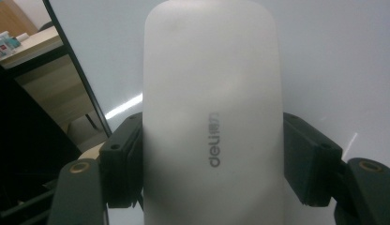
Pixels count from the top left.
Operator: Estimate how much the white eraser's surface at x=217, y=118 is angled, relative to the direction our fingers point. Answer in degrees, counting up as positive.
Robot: 22
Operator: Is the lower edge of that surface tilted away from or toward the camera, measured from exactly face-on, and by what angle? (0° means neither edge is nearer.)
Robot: toward by 3°
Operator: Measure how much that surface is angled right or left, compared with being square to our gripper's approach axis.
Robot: right by 2°
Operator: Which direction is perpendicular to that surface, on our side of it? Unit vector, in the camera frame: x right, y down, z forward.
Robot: x=0.05, y=-0.07, z=-1.00
